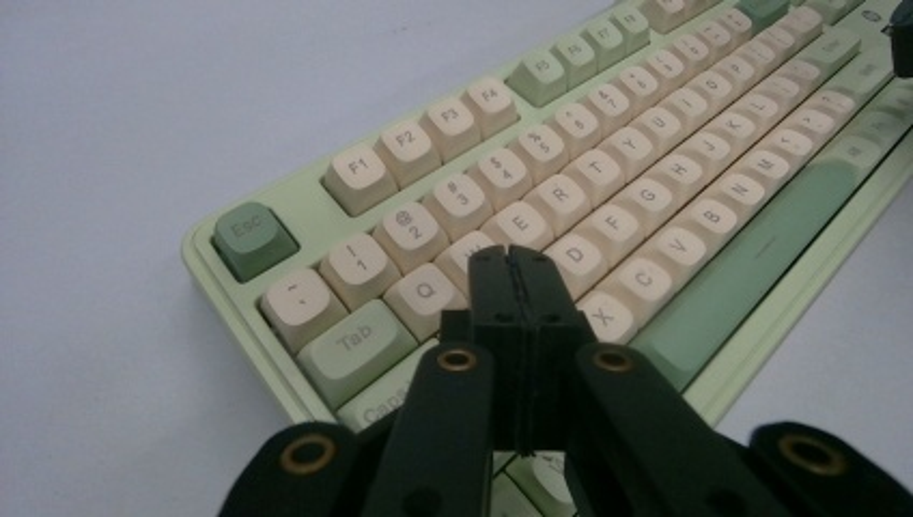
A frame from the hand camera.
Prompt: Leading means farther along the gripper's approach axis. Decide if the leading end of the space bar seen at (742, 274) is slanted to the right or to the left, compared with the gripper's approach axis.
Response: To the right

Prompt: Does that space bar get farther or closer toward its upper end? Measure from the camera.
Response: Farther

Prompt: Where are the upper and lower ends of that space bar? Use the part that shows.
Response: (843, 161) and (656, 369)

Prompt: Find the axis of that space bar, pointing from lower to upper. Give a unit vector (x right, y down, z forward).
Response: x=0.74, y=-0.55, z=0.38

